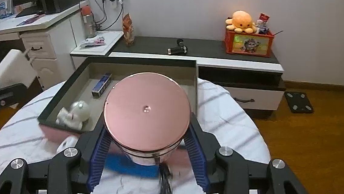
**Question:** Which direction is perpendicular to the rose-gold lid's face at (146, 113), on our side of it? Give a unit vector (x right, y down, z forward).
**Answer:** [0.03, -0.52, -0.86]

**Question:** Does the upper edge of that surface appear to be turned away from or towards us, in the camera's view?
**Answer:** away from us

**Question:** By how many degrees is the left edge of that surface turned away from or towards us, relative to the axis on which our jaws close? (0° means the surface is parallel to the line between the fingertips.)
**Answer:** away from us by 5 degrees

